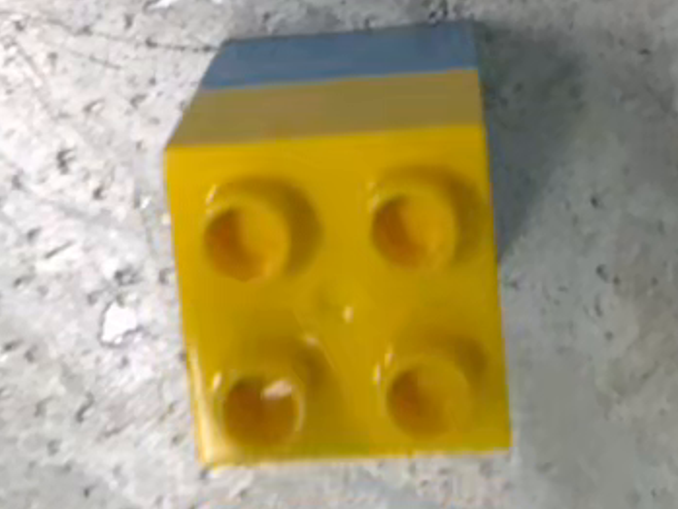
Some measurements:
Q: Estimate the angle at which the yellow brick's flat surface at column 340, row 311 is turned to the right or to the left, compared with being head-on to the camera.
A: 2 degrees right
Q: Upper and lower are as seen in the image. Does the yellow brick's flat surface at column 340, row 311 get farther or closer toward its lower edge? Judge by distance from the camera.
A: farther
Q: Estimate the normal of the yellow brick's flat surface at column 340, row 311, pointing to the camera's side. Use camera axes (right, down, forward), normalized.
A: [0.03, 0.31, -0.95]
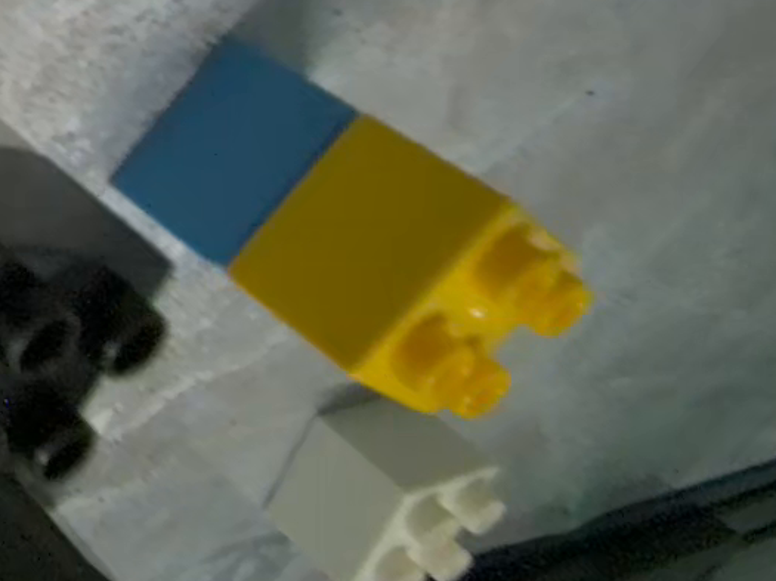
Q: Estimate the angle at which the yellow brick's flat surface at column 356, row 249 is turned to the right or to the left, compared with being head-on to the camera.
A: 15 degrees left
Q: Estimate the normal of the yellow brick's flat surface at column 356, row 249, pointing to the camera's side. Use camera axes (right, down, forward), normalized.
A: [-0.25, -0.14, -0.96]
